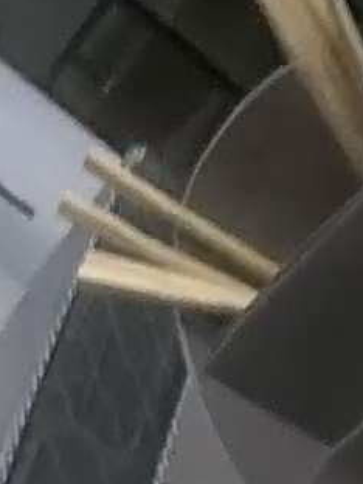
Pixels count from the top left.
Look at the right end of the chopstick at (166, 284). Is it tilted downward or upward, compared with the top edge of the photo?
down
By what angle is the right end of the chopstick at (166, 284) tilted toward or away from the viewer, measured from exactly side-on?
toward by 7 deg
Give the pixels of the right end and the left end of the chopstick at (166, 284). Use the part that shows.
(253, 304) and (79, 264)
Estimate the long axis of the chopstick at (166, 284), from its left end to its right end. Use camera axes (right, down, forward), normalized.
(0.97, 0.22, -0.11)
